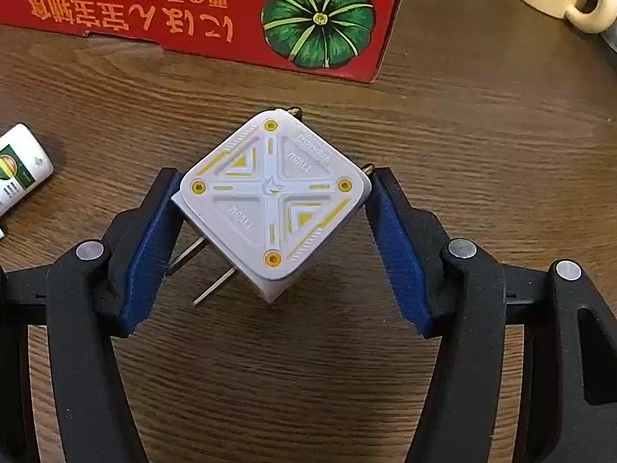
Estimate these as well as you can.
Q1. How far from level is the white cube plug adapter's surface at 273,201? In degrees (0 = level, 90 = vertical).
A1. 10°

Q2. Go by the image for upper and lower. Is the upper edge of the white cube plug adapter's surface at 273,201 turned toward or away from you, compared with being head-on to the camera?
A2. away from me

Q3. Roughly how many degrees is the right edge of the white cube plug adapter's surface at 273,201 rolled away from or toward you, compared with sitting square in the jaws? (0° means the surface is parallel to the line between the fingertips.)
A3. 0°

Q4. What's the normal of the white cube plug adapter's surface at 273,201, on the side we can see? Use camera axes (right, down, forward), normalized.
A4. (0.08, -0.26, -0.96)

